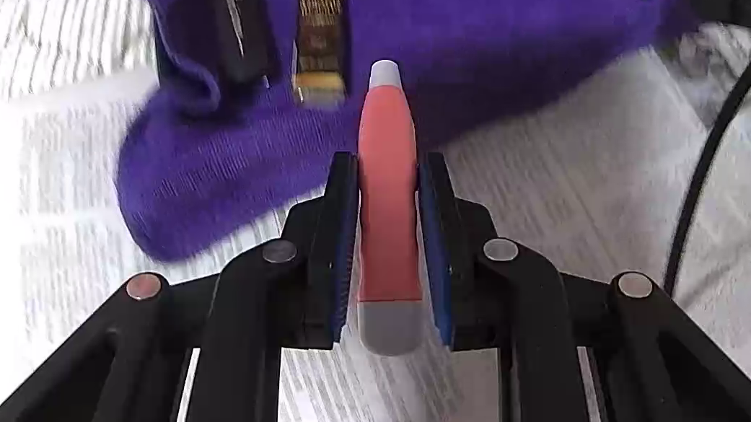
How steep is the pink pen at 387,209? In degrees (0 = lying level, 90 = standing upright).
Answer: 7 deg
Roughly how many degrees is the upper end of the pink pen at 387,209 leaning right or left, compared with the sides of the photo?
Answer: 1 deg left
